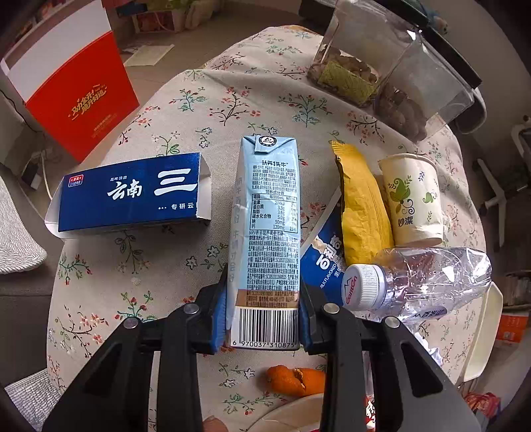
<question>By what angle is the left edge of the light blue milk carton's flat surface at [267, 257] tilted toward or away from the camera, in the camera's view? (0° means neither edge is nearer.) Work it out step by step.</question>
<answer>Normal (right, down, forward): x=0.02, y=-0.29, z=-0.96
Result: toward the camera by 2°</answer>
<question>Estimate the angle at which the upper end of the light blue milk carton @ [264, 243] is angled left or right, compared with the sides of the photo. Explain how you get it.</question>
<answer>Ends: upper [268, 135]; lower [259, 350]
Result: right by 2°</answer>
